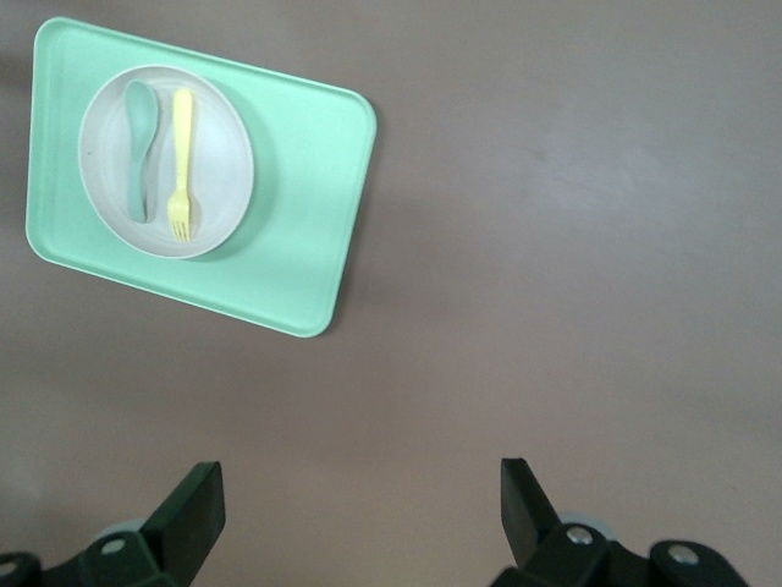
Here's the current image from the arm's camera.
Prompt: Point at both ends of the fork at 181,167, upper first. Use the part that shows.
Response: 185,89 and 178,241

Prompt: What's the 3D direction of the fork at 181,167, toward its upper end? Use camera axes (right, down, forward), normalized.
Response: [0.15, -0.96, -0.24]

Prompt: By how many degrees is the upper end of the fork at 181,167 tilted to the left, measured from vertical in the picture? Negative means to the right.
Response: -3

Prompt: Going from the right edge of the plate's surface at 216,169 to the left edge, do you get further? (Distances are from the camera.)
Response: yes

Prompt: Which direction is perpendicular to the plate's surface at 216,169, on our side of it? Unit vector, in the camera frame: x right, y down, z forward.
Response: [-0.09, 0.24, -0.97]

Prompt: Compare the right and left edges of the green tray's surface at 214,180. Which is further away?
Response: the left edge

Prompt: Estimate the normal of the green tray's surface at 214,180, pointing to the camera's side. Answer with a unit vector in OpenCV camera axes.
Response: [-0.16, 0.23, -0.96]

